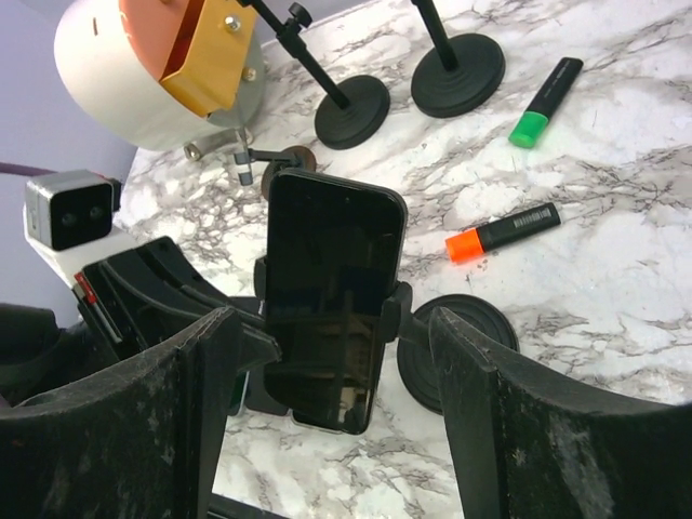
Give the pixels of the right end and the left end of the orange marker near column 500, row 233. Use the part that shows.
column 557, row 212 and column 447, row 252
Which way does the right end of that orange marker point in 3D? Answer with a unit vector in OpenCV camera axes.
[0.87, -0.35, -0.35]
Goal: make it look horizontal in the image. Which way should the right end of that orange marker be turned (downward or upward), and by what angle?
turn it 20 degrees down
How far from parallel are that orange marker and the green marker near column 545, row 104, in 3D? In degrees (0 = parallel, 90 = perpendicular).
40 degrees
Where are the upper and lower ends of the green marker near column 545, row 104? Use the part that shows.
column 576, row 57 and column 517, row 145
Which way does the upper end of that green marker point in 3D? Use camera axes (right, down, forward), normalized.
[0.57, -0.82, 0.04]
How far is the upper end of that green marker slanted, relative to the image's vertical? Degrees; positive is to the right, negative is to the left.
34
